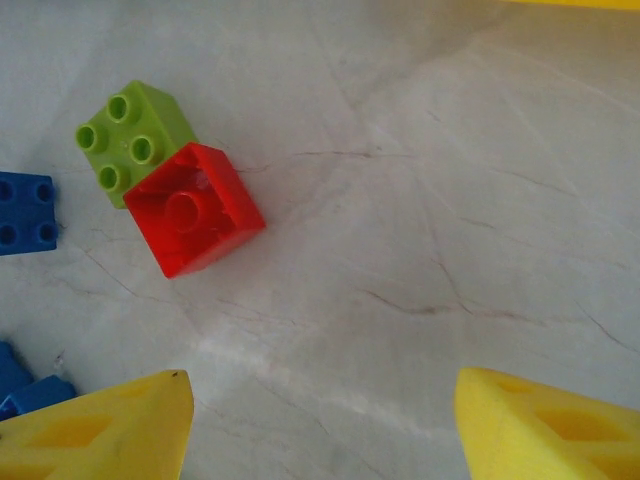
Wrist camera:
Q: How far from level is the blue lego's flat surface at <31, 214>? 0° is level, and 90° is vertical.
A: 86 degrees.
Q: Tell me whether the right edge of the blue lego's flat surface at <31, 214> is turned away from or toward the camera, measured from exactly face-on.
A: Away from the camera.
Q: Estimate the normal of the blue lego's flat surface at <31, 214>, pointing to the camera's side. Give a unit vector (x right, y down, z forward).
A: (0.98, 0.01, -0.20)
